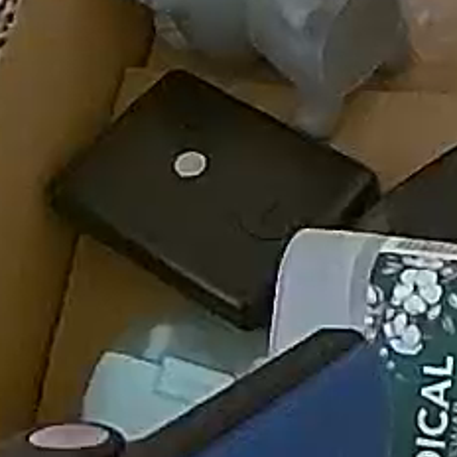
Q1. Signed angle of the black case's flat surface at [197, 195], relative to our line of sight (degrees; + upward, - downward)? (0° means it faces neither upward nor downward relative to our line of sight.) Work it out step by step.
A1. Normal (right, down, forward): [-0.25, -0.57, -0.78]
Result: 38

